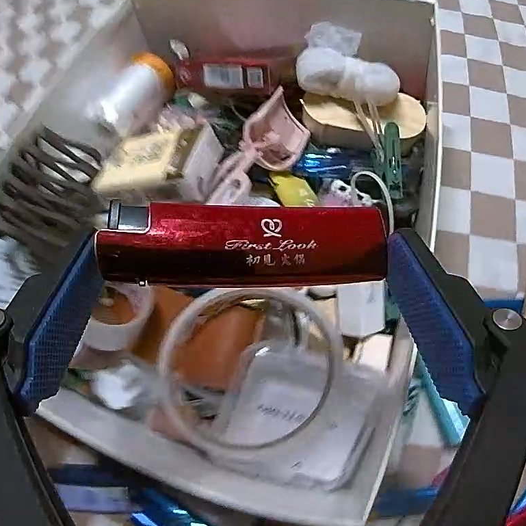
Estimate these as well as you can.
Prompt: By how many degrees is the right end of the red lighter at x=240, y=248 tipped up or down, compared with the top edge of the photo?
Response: down by 1°

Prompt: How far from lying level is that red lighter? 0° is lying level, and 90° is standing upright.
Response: 17°

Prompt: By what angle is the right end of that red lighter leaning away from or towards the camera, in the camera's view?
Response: away by 8°

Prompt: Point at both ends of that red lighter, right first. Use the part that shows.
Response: x=386, y=246 and x=94, y=239

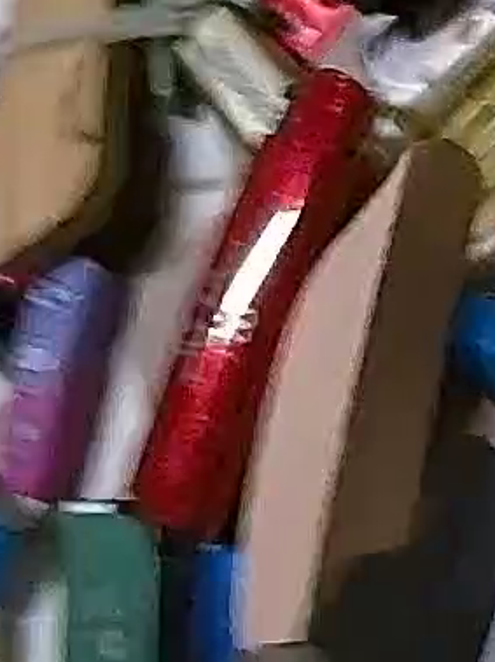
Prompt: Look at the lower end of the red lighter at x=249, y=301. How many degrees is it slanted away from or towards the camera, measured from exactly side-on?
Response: away by 1°

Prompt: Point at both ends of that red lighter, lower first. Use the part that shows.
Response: x=168, y=533 and x=345, y=74

